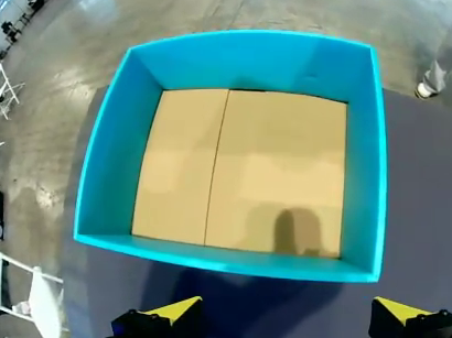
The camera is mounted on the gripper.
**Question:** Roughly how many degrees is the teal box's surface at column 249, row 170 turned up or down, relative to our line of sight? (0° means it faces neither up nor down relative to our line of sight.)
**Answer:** Up by 15 deg.

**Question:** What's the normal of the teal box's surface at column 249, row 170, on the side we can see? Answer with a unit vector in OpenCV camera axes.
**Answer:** [-0.22, -0.27, -0.94]

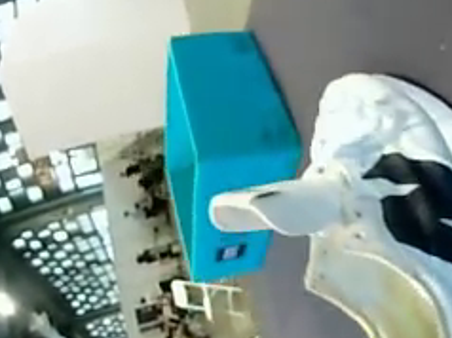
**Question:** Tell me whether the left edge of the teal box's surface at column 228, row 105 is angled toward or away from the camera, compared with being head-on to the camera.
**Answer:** Toward.

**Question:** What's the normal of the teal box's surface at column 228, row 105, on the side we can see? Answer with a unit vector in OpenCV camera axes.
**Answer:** [0.10, -0.64, -0.76]

